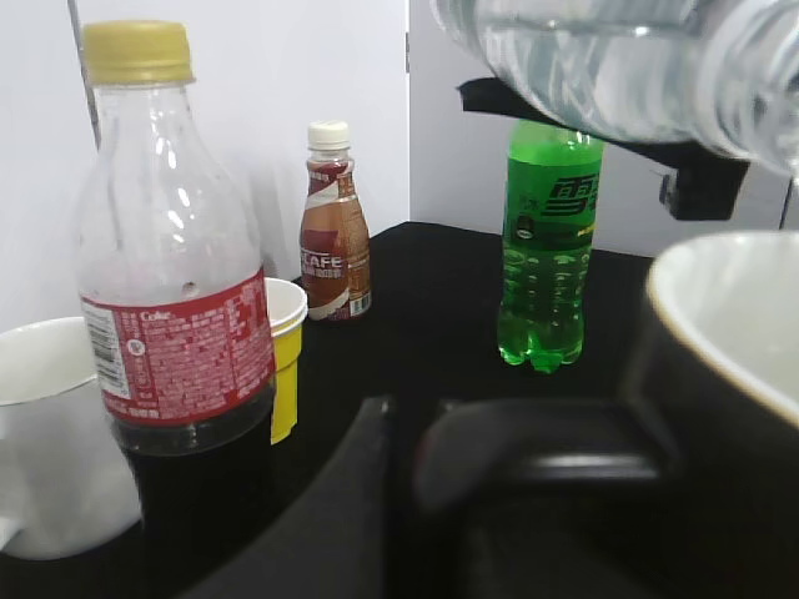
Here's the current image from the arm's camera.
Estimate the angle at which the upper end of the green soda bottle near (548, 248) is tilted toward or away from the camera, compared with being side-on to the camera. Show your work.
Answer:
Ends: upper (555, 120); lower (542, 373)
Axis, lower to upper (right, down, forward): (-0.08, -0.84, -0.54)
Result: 30° toward the camera
